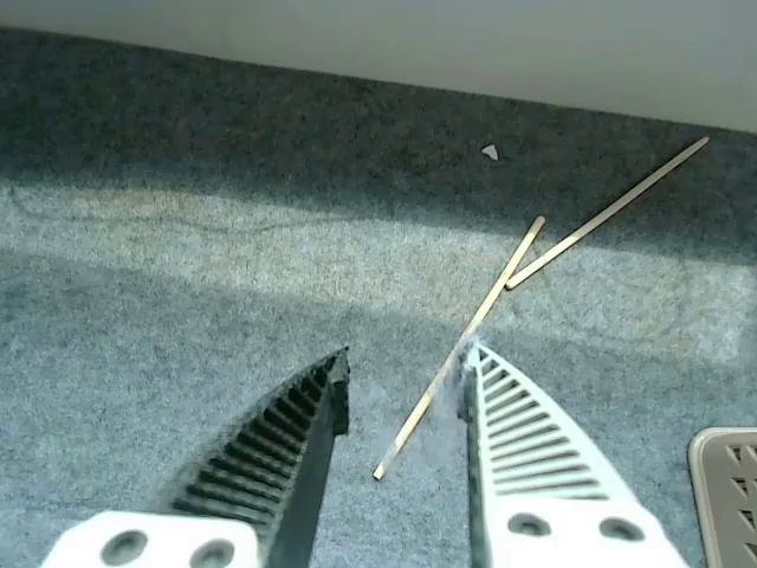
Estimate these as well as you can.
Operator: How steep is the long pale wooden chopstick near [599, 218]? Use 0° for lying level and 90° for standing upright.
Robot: 0 deg.
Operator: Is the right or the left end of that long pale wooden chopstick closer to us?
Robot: Left.
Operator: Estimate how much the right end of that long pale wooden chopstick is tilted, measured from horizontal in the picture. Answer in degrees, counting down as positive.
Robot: -37
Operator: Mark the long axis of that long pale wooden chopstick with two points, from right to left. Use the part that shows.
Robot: [708, 138] and [506, 287]
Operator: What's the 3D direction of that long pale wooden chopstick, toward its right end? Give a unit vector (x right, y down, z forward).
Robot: [0.80, -0.54, 0.26]
